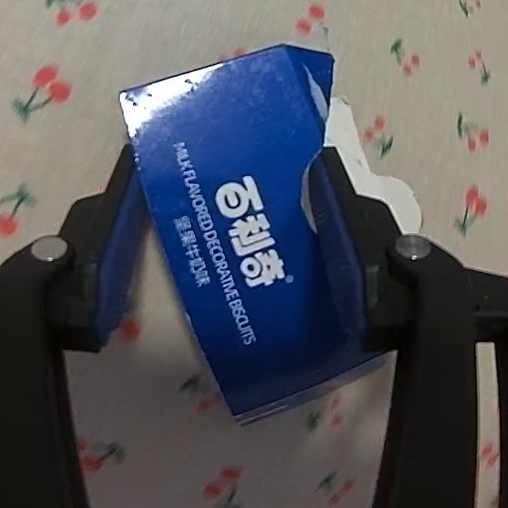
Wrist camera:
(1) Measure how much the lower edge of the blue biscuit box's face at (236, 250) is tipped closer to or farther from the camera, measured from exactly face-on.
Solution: 6° farther from the camera
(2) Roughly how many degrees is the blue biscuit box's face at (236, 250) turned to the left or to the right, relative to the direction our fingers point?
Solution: 6° to the right
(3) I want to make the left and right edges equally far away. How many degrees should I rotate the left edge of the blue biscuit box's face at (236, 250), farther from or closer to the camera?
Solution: turn it 7° farther from the camera
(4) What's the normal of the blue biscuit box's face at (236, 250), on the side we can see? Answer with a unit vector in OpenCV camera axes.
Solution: x=0.15, y=0.11, z=-0.98
